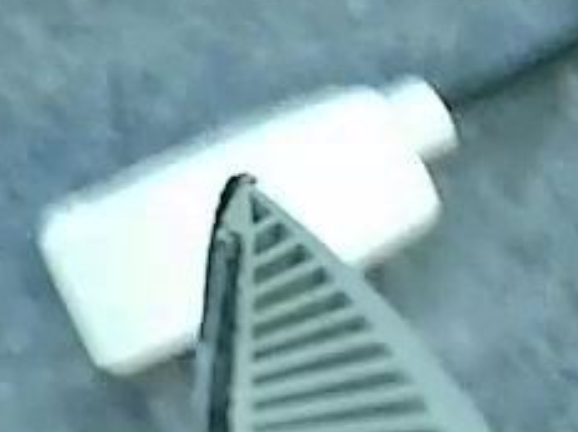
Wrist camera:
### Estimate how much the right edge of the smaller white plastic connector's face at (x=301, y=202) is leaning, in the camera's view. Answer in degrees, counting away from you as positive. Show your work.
Normal (right, down, forward): x=-0.08, y=0.14, z=-0.99
Result: -4

